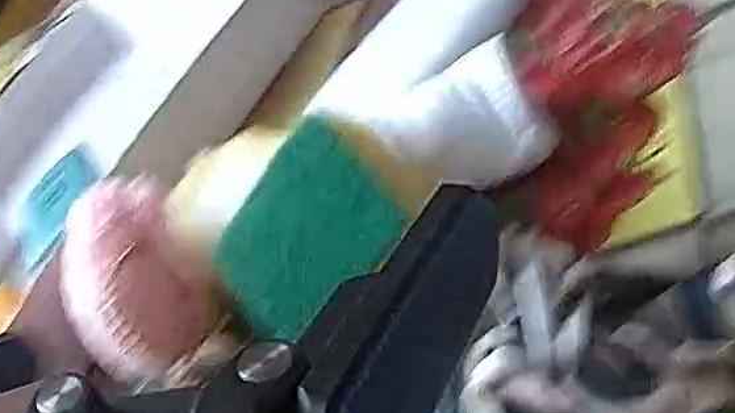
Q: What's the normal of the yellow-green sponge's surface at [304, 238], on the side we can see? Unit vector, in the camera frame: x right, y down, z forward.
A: x=-0.46, y=0.00, z=-0.89
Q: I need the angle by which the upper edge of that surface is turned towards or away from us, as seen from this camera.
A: towards us by 2°
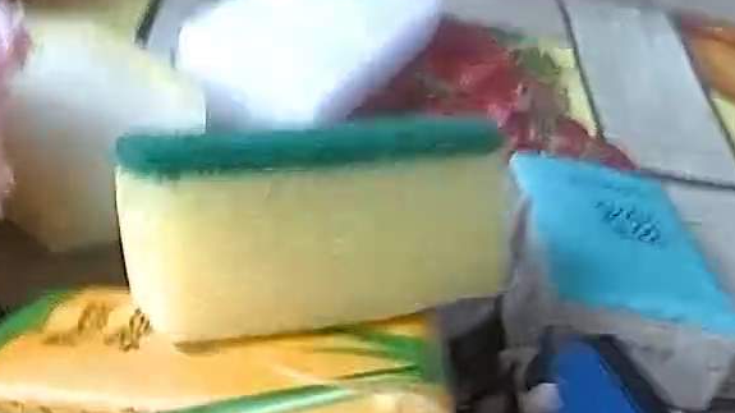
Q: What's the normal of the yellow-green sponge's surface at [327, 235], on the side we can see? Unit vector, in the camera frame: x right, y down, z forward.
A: x=0.28, y=0.11, z=-0.95
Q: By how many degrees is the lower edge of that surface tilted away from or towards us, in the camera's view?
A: away from us by 9°
